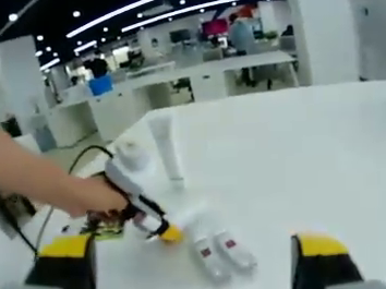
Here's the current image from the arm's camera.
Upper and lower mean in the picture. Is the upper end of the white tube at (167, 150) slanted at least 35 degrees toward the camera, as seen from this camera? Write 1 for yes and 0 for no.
0
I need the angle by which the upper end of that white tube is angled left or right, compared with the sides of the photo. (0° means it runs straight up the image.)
15 degrees left.
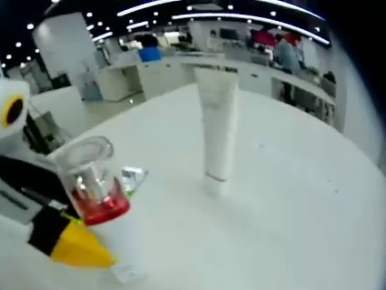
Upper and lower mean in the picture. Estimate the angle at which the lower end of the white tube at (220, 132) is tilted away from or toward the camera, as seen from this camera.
24 degrees away.
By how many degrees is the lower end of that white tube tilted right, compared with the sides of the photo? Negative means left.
0
